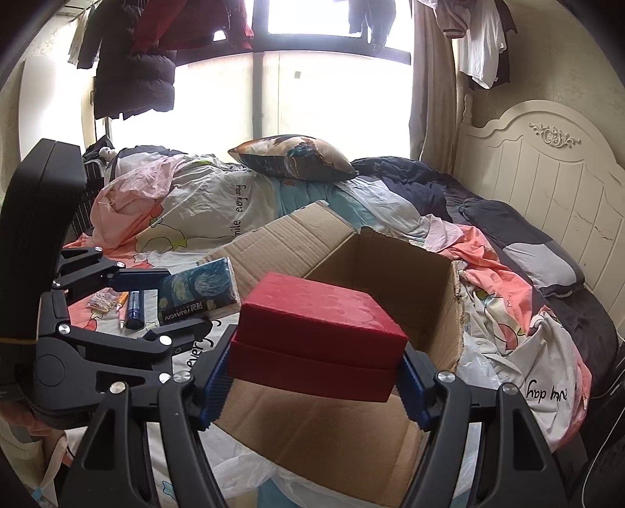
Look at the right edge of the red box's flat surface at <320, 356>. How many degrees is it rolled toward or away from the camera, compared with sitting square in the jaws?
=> 1 deg away.
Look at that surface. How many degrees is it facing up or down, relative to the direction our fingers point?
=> 8 deg up.
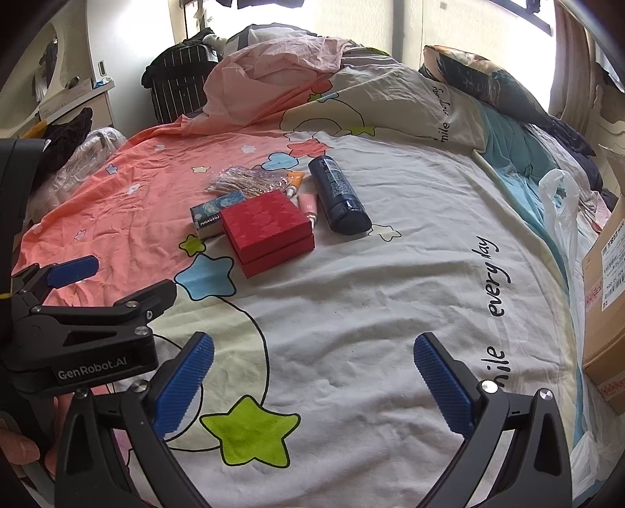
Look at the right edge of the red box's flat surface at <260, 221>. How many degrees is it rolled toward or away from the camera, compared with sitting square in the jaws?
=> 1 deg toward.
